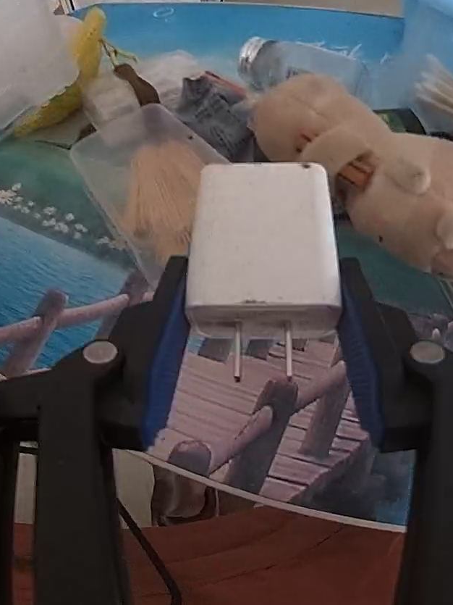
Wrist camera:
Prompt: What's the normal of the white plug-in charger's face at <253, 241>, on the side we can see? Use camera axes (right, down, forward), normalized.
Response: [-0.12, -0.35, -0.93]

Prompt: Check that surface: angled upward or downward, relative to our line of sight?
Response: upward

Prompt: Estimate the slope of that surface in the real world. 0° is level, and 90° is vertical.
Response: 8 deg

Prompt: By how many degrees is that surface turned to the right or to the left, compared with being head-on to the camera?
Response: 4 deg to the left

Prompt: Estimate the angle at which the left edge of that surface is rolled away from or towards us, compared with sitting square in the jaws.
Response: 3 deg away from us

